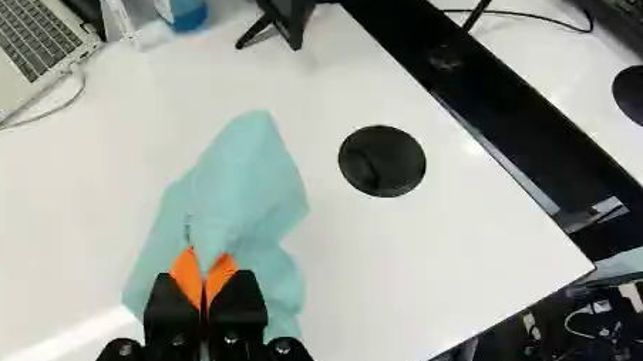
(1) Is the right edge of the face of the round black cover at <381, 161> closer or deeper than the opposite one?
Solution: deeper
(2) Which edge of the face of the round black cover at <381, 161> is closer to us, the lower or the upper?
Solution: the lower edge
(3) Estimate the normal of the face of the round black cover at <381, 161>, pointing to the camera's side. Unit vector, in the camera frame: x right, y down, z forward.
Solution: (0.14, -0.41, -0.90)
